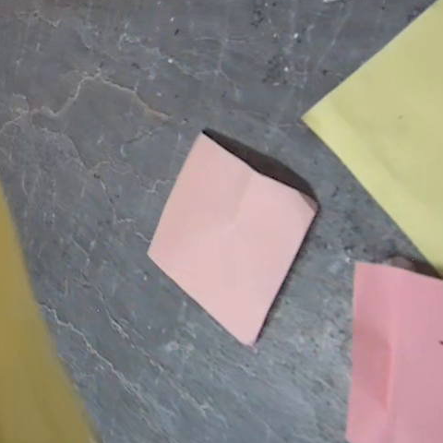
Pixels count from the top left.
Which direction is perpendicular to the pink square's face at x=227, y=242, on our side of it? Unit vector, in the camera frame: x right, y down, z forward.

x=-0.65, y=0.02, z=-0.76

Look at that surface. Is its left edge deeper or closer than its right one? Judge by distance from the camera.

deeper

